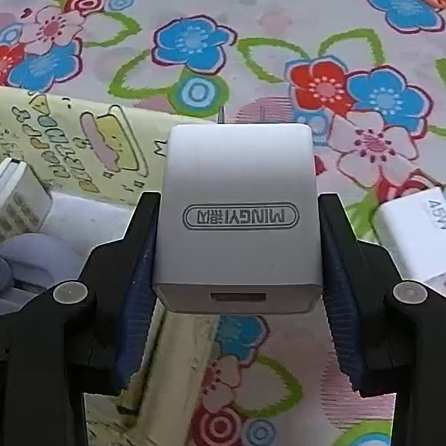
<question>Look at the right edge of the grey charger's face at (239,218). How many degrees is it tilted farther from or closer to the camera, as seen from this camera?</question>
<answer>3 deg closer to the camera.</answer>
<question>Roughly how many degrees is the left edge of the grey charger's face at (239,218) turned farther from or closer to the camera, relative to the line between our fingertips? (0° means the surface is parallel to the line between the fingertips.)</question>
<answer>3 deg farther from the camera.</answer>
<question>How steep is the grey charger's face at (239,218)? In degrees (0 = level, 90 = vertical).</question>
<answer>4 deg.</answer>
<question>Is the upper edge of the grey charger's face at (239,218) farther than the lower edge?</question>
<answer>Yes.</answer>
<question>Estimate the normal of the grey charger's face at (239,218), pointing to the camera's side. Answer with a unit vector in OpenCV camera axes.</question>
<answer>x=-0.07, y=-0.40, z=-0.91</answer>
